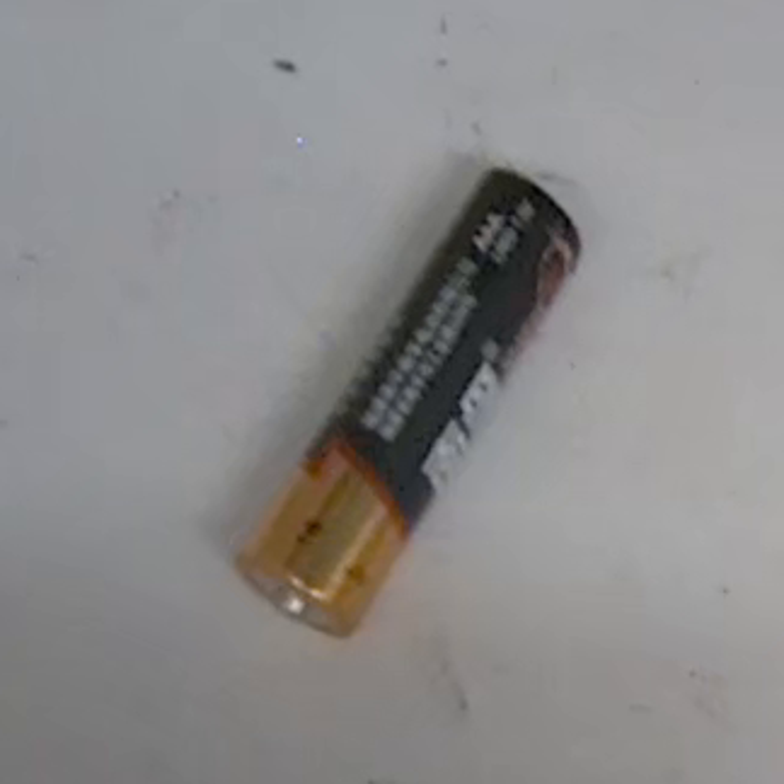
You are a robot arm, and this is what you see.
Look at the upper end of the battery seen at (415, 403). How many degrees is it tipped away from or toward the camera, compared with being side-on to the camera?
20 degrees away
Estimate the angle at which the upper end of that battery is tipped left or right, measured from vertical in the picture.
32 degrees right
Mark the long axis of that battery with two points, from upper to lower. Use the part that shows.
(547, 192) and (285, 611)
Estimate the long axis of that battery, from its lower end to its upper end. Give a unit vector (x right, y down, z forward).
[0.54, -0.77, 0.34]
